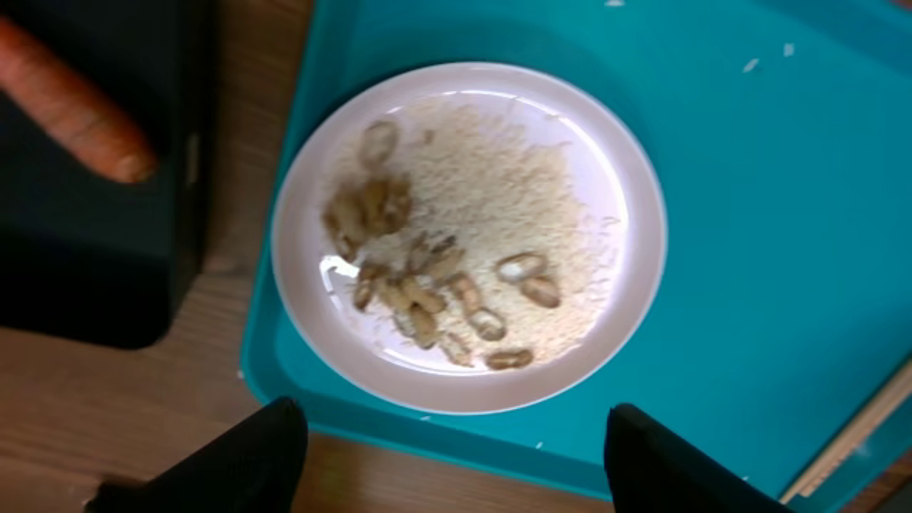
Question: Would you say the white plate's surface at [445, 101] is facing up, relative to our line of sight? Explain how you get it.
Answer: Normal (right, down, forward): (0.04, 0.45, -0.89)
Result: No

